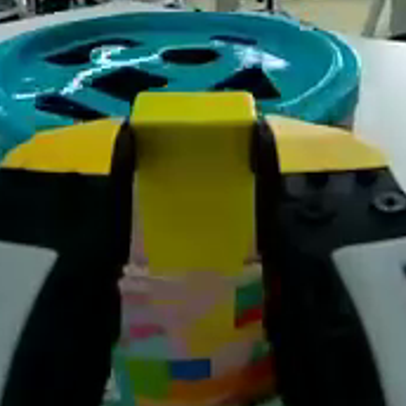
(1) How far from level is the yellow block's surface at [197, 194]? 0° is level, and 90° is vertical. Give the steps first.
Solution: Normal (right, down, forward): [-0.02, 0.68, -0.73]
Up: [-0.02, -0.80, -0.60]
Result: 84°.
